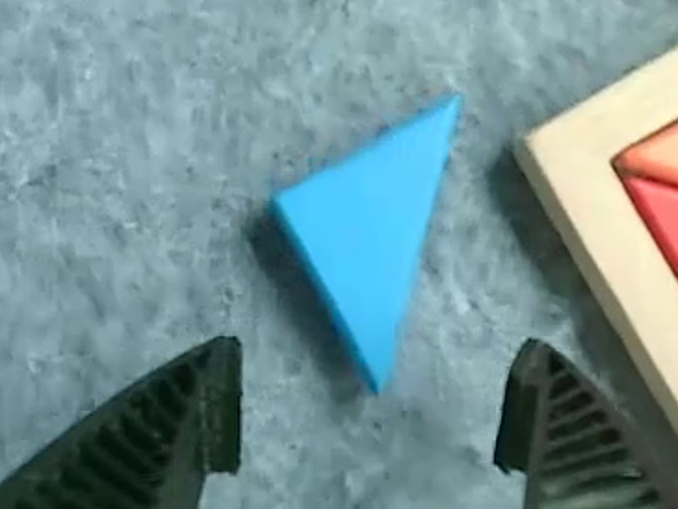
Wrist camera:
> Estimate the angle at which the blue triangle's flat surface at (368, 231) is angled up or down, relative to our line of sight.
Up by 2 degrees.
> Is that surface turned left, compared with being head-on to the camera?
No.
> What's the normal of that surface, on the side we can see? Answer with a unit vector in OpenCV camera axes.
x=0.13, y=0.00, z=-0.99
